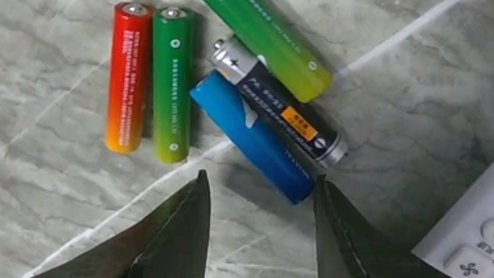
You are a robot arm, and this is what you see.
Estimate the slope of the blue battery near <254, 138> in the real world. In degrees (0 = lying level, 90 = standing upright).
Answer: 1 degree
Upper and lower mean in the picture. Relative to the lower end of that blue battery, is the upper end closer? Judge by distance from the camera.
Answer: yes
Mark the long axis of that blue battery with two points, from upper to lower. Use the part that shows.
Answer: <201, 80> and <307, 196>
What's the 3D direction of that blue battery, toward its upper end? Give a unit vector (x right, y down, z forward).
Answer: [-0.66, -0.72, -0.22]
